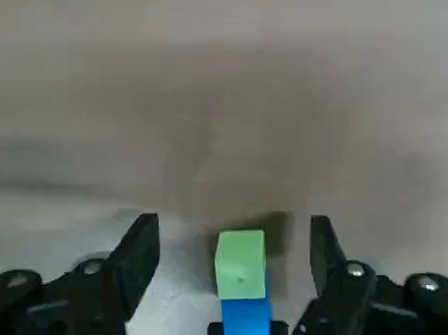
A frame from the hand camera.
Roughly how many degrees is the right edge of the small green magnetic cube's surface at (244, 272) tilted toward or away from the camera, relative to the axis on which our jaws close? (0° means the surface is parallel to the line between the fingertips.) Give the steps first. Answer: Normal (right, down, forward): x=-0.10, y=0.38, z=-0.92
Line between the fingertips: x=0.99, y=0.01, z=-0.10
Result: 0 deg
